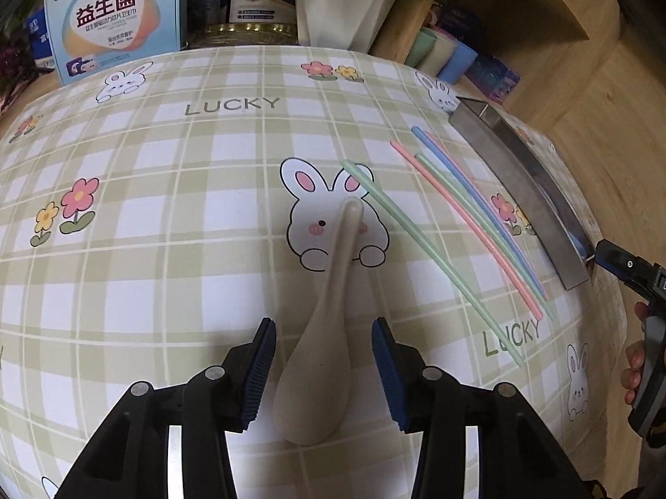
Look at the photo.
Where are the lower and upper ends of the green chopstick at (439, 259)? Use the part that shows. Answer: (522, 366) and (342, 161)
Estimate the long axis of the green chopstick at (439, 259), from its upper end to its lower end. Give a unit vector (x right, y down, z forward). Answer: x=0.66, y=0.73, z=-0.18
